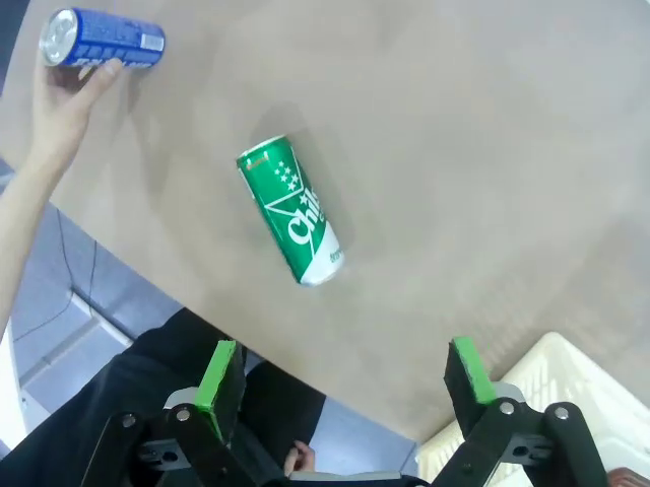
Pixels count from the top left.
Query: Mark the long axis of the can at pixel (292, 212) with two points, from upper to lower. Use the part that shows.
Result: (258, 144) and (327, 279)
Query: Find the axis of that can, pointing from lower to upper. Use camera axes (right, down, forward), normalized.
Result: (-0.44, -0.87, -0.23)
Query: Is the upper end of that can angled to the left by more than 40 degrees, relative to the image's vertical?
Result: no
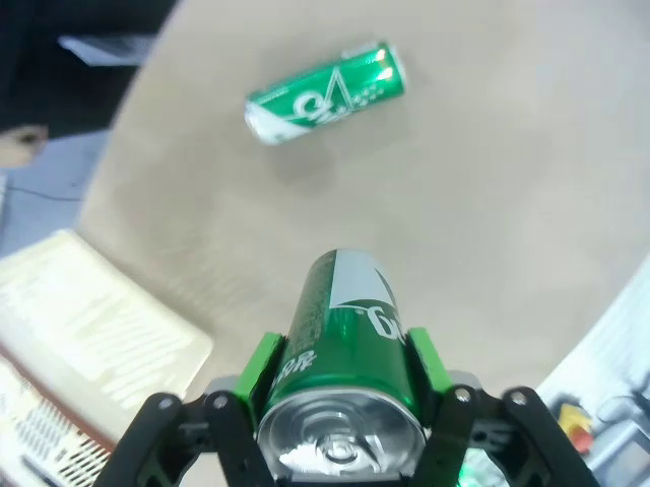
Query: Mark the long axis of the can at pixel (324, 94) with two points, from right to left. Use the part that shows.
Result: (400, 62) and (251, 130)
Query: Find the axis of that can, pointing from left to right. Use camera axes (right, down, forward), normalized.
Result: (0.90, -0.37, -0.22)
